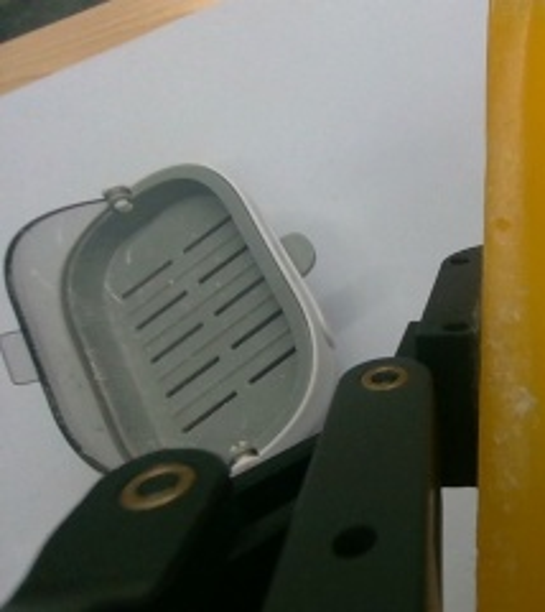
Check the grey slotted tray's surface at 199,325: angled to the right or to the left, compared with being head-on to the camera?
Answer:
to the left
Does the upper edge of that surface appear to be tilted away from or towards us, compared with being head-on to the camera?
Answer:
away from us
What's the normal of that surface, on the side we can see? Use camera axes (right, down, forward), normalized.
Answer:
[-0.58, -0.20, -0.79]
